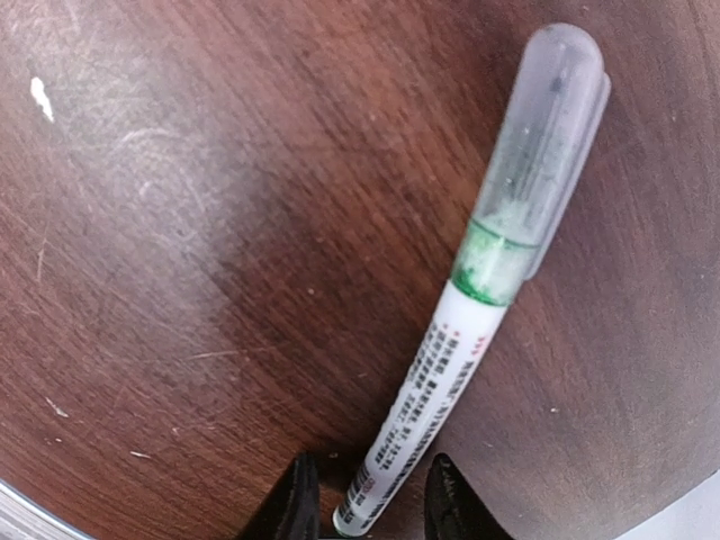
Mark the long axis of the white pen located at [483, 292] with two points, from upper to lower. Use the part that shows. [584, 30] and [344, 536]
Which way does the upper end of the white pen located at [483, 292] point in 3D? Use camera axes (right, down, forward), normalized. x=0.28, y=-0.87, z=-0.41
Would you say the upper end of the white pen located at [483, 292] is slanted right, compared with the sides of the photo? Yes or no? yes
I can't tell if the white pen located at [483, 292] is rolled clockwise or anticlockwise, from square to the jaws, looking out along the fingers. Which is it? clockwise
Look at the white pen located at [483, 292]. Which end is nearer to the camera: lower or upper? the upper end
